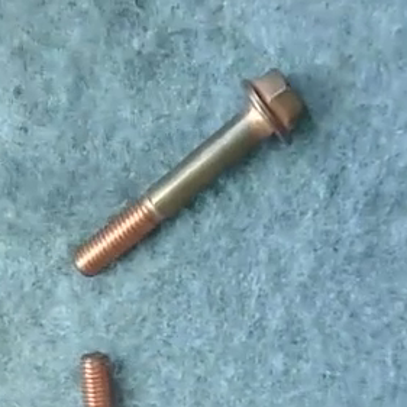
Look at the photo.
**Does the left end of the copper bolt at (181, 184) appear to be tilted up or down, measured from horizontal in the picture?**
Down

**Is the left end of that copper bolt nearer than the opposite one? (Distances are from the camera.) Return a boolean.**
False

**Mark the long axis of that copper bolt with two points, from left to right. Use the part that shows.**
(78, 269) and (295, 91)

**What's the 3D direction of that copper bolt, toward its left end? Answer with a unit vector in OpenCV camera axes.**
(-0.78, 0.60, 0.17)

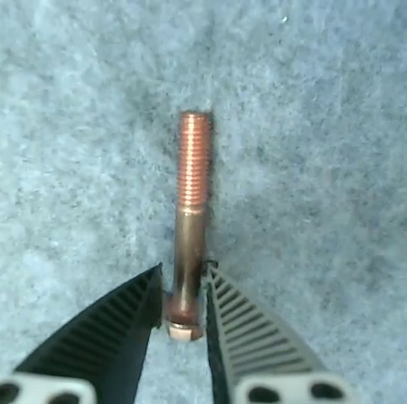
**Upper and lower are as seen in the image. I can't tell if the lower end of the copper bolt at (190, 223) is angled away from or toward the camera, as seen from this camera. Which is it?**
Away

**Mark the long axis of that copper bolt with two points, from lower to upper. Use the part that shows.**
(183, 339) and (197, 111)

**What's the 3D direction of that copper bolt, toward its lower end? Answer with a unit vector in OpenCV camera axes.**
(-0.07, 0.96, 0.28)

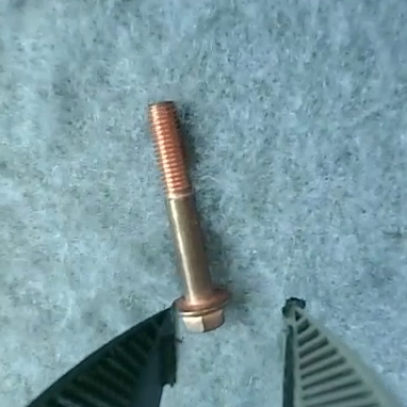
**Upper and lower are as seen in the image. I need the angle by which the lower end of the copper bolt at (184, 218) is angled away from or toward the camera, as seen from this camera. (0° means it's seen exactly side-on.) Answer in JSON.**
{"direction": "away", "degrees": 12}

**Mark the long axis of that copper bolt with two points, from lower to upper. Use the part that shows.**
(209, 330) and (158, 102)

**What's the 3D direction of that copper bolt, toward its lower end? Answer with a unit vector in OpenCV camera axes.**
(0.20, 0.96, 0.18)

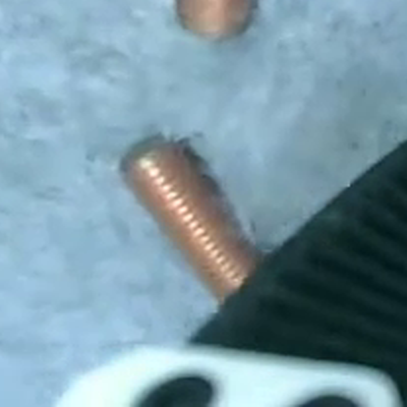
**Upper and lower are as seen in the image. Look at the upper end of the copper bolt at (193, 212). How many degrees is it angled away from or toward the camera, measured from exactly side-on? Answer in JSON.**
{"direction": "toward", "degrees": 23}

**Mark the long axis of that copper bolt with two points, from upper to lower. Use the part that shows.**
(143, 140) and (242, 284)

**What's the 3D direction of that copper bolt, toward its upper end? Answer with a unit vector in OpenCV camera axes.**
(-0.52, -0.76, -0.39)

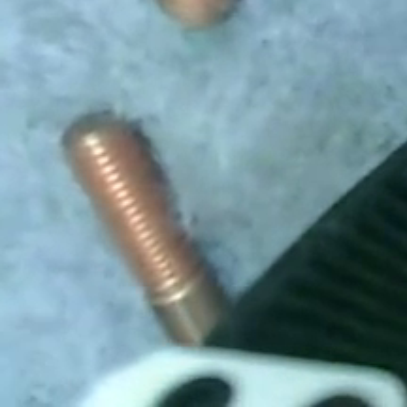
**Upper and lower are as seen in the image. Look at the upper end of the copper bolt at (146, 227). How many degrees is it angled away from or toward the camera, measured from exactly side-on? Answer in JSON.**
{"direction": "toward", "degrees": 29}

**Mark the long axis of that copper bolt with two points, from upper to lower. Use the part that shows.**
(87, 115) and (206, 339)

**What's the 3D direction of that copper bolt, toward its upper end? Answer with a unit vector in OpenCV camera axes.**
(-0.39, -0.79, -0.48)

